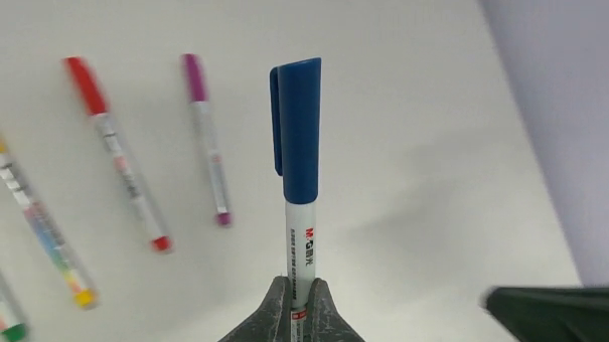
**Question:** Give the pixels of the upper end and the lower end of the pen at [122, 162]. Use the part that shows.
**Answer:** [71, 57] and [166, 252]

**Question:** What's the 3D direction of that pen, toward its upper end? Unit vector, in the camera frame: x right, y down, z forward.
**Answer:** x=-0.43, y=-0.89, z=0.15

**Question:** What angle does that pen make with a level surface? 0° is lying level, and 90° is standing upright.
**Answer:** 1°

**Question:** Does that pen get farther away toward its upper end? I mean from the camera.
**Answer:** yes

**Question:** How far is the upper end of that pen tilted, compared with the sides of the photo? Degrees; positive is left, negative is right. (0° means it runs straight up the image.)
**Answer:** 26

